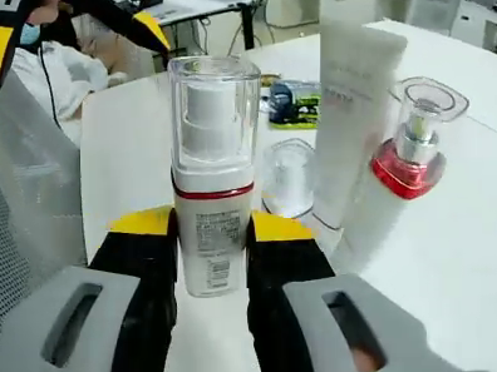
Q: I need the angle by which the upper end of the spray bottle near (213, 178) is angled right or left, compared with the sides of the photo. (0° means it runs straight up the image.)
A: Right by 2°
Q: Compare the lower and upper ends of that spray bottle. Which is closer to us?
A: The upper end
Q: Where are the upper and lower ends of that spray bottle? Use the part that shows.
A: (217, 56) and (209, 297)
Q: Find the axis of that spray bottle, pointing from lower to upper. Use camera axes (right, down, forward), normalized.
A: x=0.08, y=-0.81, z=-0.57
